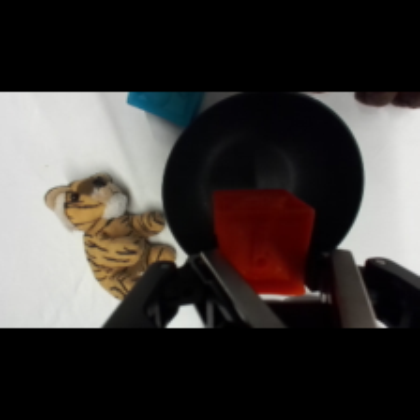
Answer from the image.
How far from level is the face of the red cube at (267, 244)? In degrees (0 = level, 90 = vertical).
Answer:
3 degrees
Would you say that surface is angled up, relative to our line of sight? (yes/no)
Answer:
No
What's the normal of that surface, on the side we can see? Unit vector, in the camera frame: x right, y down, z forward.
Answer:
(-0.07, 0.24, -0.97)
